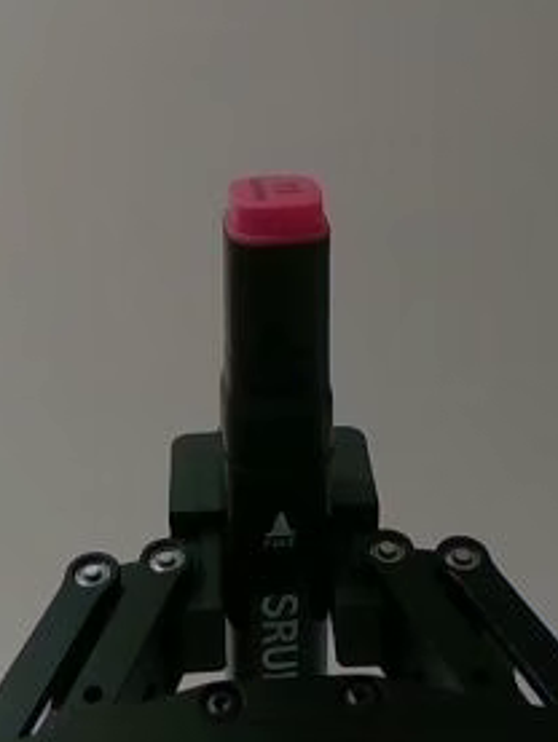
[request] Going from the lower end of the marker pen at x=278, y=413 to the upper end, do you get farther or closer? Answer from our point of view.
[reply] closer
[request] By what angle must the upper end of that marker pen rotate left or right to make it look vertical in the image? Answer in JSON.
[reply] {"turn": "none", "degrees": 0}
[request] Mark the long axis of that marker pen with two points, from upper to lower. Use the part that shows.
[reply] x=277, y=175 and x=279, y=676
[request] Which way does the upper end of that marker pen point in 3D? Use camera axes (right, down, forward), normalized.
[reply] x=0.00, y=-0.90, z=-0.43
